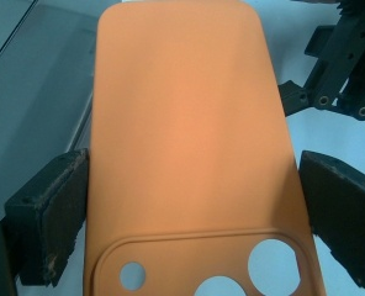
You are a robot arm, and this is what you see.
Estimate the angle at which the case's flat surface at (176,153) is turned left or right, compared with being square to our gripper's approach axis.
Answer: 2 degrees right
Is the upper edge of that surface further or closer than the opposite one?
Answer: Further
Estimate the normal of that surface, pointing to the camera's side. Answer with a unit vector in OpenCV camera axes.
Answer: (0.07, -0.38, -0.92)
